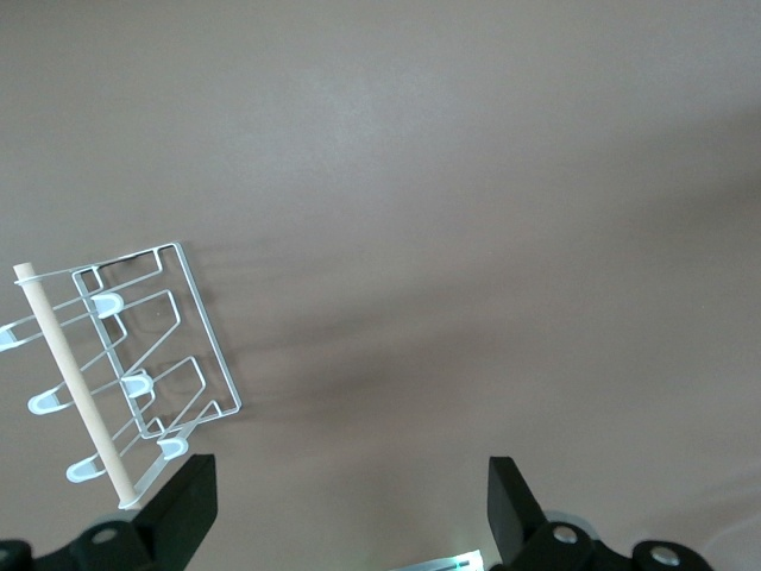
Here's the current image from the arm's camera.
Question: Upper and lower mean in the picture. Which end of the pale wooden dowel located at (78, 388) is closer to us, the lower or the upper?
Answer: Upper

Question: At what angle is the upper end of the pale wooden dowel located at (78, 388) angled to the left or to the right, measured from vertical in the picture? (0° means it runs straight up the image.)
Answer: Left by 25 deg

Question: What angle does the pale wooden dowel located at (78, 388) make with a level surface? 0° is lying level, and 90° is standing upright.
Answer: 2 deg

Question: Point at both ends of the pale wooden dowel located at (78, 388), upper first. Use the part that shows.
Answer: (21, 264) and (134, 509)

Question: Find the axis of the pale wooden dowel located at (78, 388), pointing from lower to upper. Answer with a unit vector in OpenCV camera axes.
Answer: x=-0.26, y=-0.94, z=-0.21

